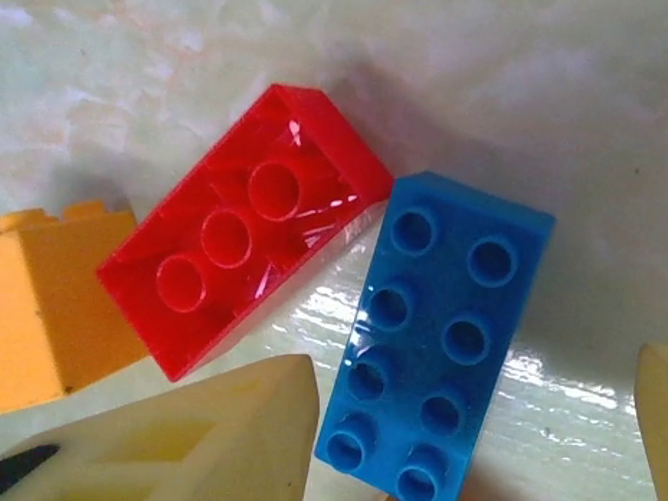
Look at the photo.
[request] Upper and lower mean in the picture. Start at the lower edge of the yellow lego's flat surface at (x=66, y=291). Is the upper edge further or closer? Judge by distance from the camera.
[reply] Further
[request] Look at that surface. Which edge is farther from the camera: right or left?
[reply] The right edge
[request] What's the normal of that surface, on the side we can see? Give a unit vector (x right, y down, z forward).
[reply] x=0.80, y=-0.21, z=-0.56
